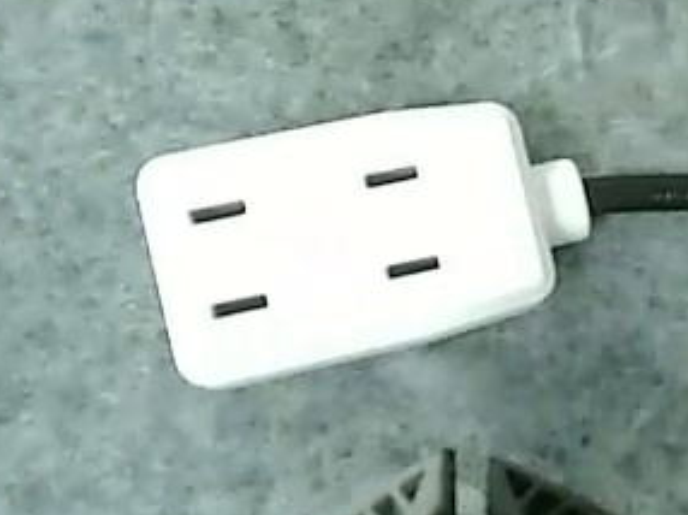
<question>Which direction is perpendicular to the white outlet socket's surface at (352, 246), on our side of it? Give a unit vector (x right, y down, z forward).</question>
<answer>(-0.08, -0.14, -0.99)</answer>
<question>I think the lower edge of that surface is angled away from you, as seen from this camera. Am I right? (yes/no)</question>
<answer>no</answer>
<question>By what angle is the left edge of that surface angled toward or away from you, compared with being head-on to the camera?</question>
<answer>4° away from me</answer>
